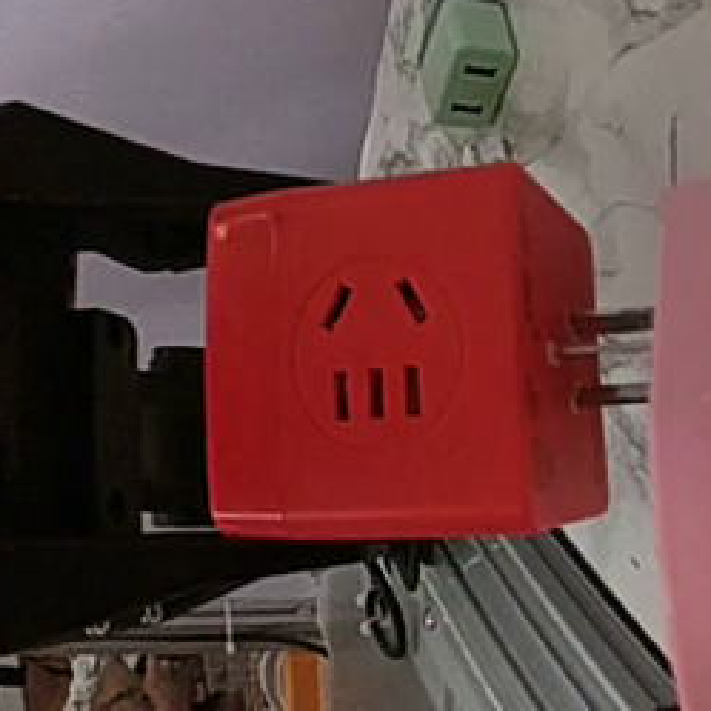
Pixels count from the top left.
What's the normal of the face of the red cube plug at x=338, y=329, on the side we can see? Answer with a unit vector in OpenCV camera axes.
(-0.45, -0.09, -0.89)

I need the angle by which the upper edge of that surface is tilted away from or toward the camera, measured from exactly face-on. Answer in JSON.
{"direction": "away", "degrees": 8}

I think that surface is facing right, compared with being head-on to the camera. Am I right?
no

